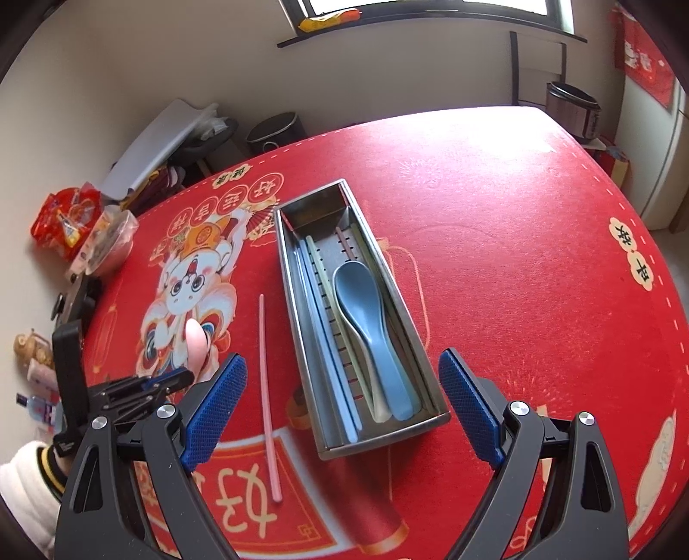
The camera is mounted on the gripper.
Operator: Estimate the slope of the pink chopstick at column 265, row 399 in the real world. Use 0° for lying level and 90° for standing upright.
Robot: 1°.
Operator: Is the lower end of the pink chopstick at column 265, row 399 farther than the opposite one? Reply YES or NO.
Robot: NO
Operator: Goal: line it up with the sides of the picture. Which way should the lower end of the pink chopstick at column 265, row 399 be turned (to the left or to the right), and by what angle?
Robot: Turn it 5° left.
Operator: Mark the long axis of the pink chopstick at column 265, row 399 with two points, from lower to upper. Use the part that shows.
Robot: column 278, row 503 and column 261, row 293
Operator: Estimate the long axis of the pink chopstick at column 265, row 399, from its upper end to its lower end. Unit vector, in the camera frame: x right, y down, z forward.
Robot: x=0.17, y=0.79, z=-0.58
